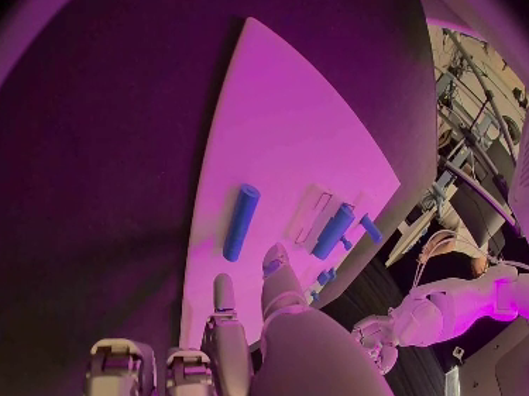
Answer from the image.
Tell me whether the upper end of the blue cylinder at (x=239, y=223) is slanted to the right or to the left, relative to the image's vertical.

To the right.

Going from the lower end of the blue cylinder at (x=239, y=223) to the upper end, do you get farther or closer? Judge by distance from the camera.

Closer.

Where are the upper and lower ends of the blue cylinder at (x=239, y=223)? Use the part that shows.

(x=251, y=186) and (x=228, y=260)

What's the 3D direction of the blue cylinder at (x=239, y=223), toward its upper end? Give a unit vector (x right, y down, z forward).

(0.39, -0.84, -0.38)

